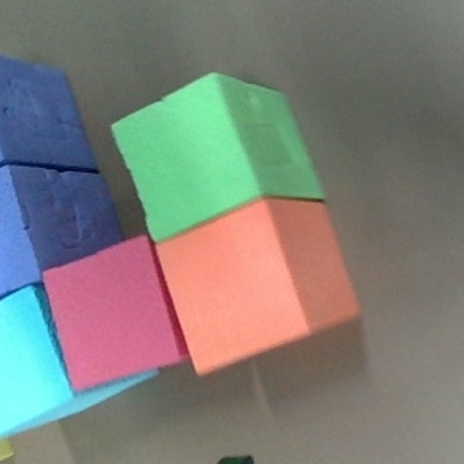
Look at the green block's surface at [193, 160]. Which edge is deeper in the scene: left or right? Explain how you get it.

Normal (right, down, forward): [-0.52, 0.00, -0.85]
Result: Left

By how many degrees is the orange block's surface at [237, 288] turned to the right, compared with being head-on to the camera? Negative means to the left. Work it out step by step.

Normal (right, down, forward): [-0.52, -0.02, -0.86]
Result: -31

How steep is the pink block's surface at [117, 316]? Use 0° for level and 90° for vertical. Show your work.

Normal (right, down, forward): [-0.52, -0.03, -0.86]
Up: [-0.55, -0.01, -0.84]
Result: 2°

